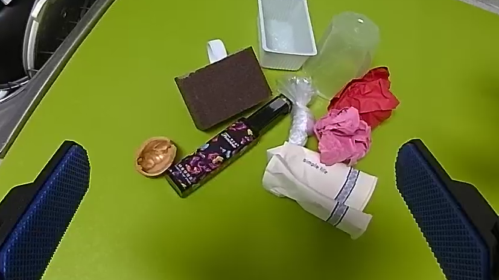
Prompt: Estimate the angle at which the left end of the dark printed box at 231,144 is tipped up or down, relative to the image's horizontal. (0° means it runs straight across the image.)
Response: 38 degrees down

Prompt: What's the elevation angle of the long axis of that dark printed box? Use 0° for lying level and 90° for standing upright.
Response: 3 degrees

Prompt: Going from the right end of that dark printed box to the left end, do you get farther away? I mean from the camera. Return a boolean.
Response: False

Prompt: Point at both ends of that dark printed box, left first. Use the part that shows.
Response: 172,188 and 288,99

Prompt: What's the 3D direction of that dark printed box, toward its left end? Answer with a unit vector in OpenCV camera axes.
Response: x=-0.70, y=0.57, z=-0.43

